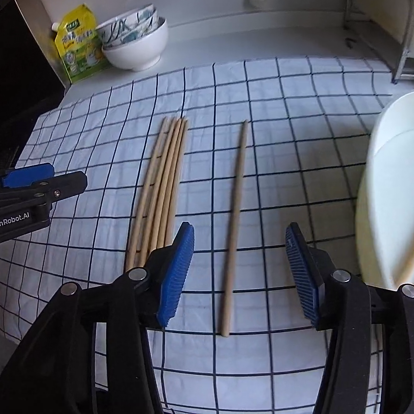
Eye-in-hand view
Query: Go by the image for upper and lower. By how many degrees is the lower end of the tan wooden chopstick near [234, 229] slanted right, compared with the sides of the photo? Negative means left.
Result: -6
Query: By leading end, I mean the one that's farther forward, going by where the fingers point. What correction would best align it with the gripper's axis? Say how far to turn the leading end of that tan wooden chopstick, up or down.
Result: turn it down by 44°
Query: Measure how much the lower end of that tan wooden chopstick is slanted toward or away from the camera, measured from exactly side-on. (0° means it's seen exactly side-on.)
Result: toward by 22°
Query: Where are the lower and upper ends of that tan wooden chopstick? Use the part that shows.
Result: [223, 336] and [244, 120]
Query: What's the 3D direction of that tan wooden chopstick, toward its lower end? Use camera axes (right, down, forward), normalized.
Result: x=-0.14, y=0.91, z=-0.38
